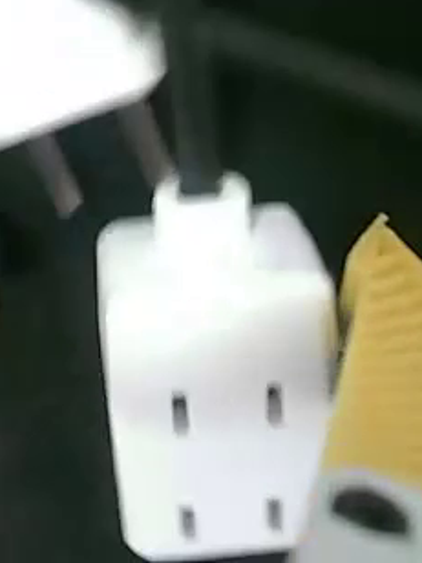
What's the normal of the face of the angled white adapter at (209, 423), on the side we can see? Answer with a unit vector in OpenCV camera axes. x=0.16, y=0.52, z=-0.84
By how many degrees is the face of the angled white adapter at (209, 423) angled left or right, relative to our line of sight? 11° right
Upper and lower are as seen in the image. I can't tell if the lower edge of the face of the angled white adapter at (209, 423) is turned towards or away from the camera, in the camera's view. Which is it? away
